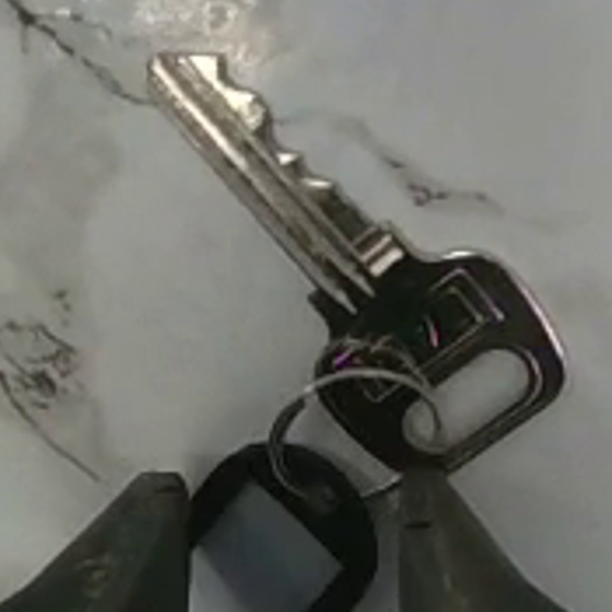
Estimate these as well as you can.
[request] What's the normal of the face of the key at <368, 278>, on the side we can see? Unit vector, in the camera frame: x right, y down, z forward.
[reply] x=-0.20, y=0.37, z=-0.91
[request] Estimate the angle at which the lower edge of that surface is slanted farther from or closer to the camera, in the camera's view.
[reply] 21° farther from the camera
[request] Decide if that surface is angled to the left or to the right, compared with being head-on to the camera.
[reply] To the left
